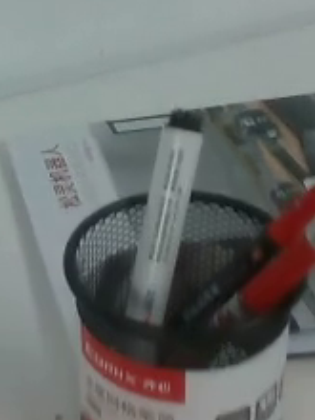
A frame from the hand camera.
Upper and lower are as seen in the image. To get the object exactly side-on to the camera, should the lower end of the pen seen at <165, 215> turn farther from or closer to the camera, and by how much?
Turn it 2° closer to the camera.
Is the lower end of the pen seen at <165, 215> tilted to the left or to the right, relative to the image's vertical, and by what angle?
13° left.
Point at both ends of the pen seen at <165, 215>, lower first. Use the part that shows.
<141, 321> and <190, 110>
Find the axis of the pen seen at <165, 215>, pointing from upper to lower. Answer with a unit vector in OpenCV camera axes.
[-0.23, 0.97, 0.04]
